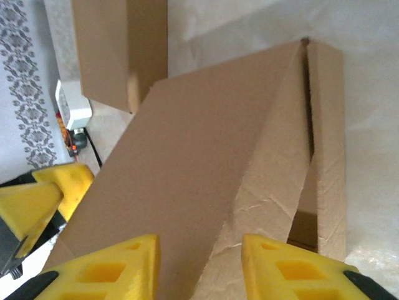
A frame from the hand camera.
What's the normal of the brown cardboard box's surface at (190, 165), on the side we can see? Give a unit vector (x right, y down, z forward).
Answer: [-0.60, -0.55, -0.58]
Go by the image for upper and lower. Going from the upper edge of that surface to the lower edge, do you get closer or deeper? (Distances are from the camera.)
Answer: closer
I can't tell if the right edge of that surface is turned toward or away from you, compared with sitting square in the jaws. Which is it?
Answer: toward
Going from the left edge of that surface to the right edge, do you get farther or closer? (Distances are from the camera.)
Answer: closer
